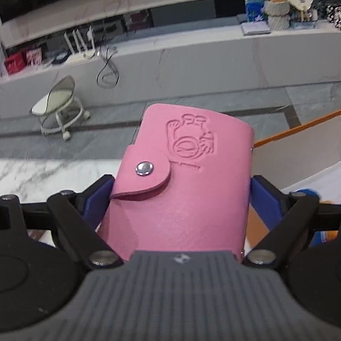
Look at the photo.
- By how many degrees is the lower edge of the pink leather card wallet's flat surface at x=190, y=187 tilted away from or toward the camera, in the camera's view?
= Toward by 23°.
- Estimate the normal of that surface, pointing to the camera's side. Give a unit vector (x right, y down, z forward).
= [0.06, -0.45, -0.89]
